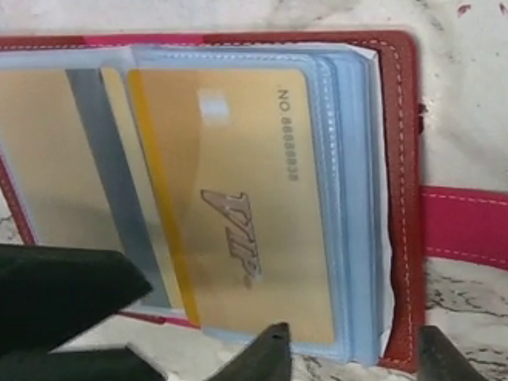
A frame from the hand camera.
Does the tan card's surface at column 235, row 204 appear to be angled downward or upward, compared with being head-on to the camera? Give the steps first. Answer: Normal (right, down, forward): [-0.47, 0.43, -0.77]
Result: downward
